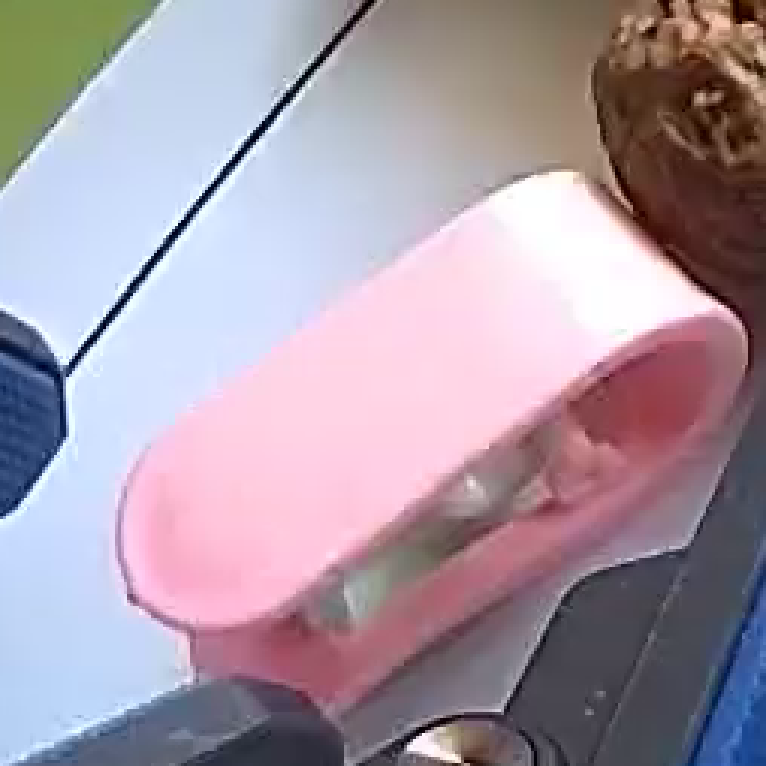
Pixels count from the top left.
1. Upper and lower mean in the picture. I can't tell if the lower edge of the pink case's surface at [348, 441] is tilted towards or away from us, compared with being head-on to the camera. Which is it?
towards
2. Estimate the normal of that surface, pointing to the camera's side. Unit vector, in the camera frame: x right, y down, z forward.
(-0.29, -0.50, -0.82)
